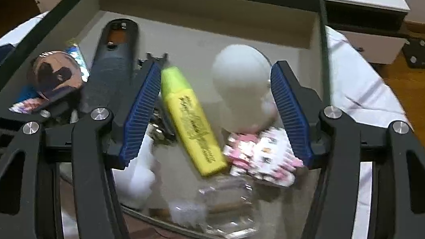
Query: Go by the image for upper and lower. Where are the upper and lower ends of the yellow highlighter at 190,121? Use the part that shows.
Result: 166,68 and 215,172
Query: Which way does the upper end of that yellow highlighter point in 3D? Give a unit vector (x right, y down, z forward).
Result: (-0.42, -0.84, 0.34)
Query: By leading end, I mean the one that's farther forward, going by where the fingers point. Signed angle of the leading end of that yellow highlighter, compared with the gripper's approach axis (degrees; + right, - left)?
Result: -28
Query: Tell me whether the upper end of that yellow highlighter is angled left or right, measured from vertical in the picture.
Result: left
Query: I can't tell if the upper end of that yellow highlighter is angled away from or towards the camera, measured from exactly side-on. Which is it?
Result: away from the camera
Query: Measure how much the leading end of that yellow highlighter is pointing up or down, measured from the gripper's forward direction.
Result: 27° up
